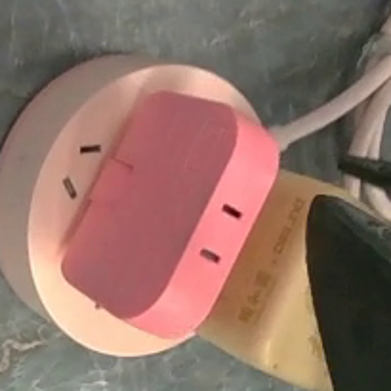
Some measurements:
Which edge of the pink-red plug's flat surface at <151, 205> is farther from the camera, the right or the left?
The left edge
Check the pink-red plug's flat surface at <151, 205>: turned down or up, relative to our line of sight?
Up
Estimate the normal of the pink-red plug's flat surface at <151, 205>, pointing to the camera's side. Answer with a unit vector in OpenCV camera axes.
(-0.65, -0.33, -0.68)
